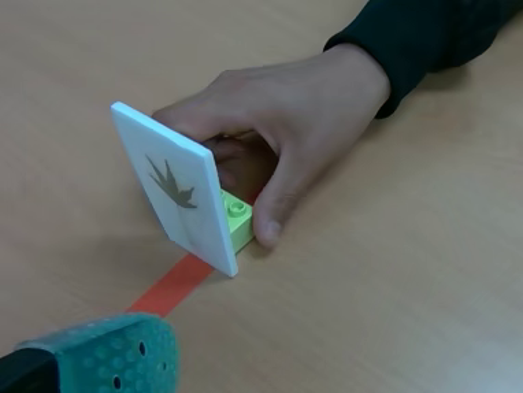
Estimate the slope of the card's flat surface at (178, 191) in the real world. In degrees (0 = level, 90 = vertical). 85°.
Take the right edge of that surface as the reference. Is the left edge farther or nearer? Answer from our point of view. Farther.
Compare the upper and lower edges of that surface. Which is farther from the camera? Lower.
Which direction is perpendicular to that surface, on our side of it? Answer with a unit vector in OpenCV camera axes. [-0.65, 0.59, -0.49]
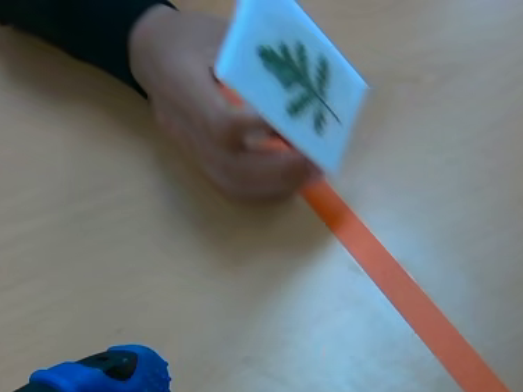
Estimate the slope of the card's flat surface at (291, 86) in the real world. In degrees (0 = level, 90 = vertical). 61°.
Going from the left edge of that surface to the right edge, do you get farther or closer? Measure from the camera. Farther.
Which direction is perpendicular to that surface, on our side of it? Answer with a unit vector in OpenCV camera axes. [0.62, 0.00, -0.78]
